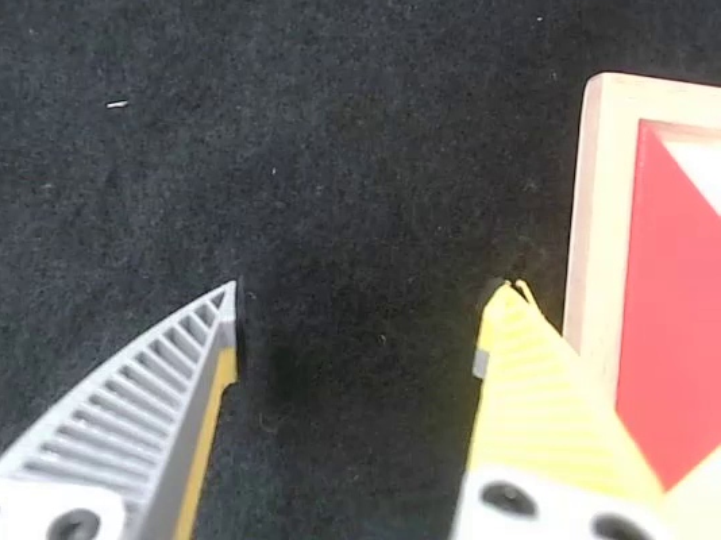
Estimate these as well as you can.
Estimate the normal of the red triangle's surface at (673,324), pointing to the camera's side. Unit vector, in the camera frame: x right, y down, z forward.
(0.17, 0.00, -0.98)

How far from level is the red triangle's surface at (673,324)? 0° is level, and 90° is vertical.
2 deg.

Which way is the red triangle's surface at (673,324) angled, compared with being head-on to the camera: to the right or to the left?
To the right.

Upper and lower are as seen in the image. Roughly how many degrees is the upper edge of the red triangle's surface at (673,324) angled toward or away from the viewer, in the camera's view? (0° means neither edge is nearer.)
Toward the viewer by 4 deg.

